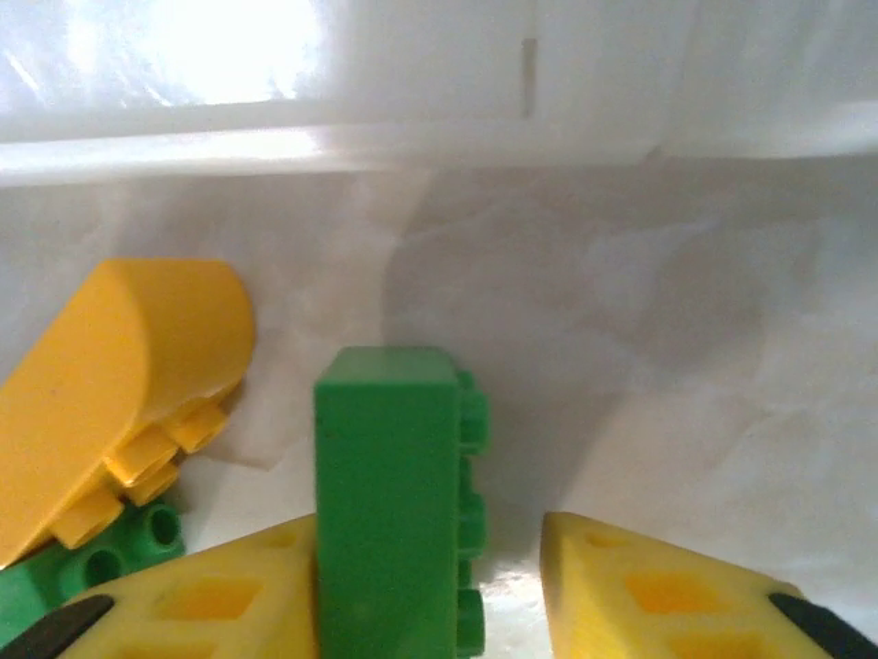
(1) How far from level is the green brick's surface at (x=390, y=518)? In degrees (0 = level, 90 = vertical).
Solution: 9 degrees
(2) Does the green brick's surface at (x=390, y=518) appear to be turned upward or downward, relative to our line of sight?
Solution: downward
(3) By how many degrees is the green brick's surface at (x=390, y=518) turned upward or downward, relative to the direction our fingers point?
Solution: upward by 19 degrees
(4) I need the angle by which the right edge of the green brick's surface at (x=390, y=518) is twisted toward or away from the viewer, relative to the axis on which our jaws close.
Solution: 0 degrees
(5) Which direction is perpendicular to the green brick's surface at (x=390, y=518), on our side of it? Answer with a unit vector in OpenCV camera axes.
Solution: x=0.00, y=0.10, z=-0.99
